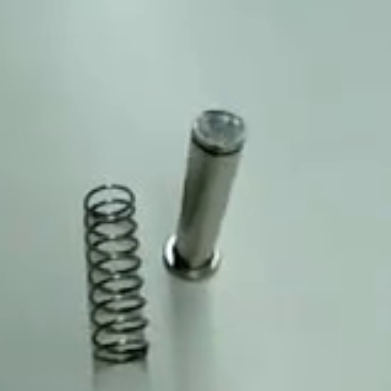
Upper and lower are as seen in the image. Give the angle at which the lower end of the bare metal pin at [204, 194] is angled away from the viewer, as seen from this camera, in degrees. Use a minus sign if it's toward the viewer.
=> 56
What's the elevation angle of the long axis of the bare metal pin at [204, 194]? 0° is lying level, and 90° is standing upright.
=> 89 deg
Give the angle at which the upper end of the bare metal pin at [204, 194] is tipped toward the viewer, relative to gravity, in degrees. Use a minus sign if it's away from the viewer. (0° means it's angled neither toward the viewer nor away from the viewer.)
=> 1
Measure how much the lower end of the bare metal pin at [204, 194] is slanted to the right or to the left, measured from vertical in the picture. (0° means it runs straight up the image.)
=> 13 deg to the left
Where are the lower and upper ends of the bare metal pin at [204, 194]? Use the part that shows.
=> [185, 278] and [223, 111]
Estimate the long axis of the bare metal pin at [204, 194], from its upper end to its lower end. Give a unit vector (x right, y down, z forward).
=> x=-0.12, y=0.57, z=0.81
